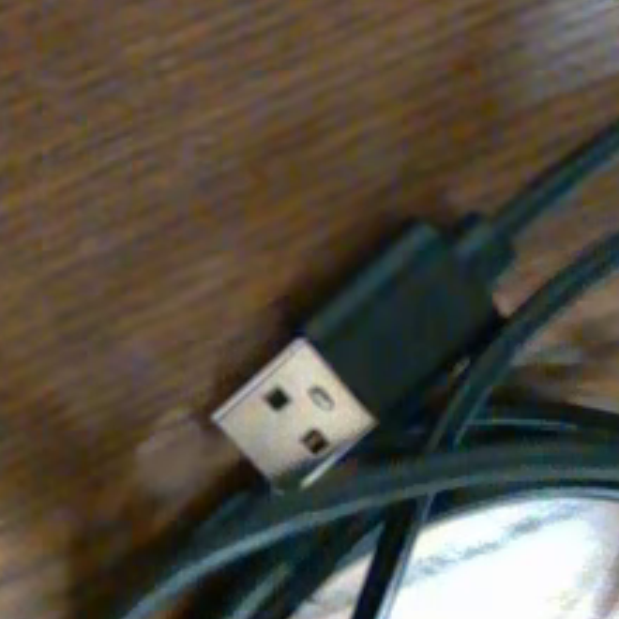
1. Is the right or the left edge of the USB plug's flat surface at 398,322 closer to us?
Left.
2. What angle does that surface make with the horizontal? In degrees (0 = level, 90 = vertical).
7°.
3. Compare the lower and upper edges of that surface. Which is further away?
Lower.
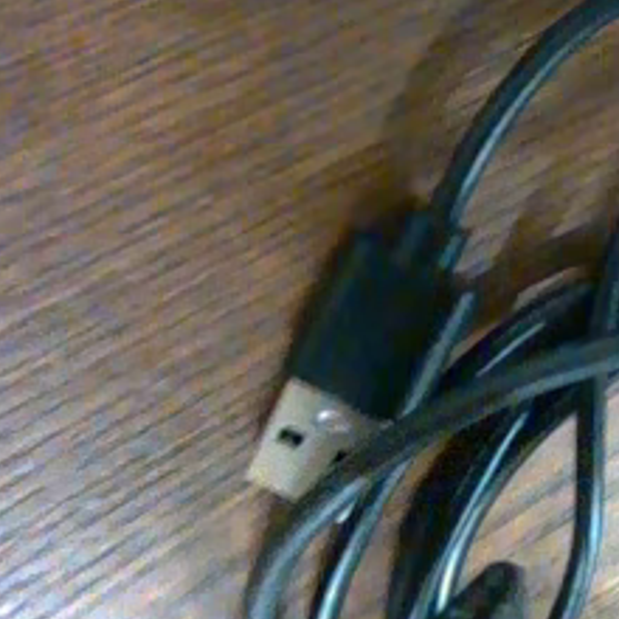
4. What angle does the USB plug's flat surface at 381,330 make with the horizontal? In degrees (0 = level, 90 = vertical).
5°.
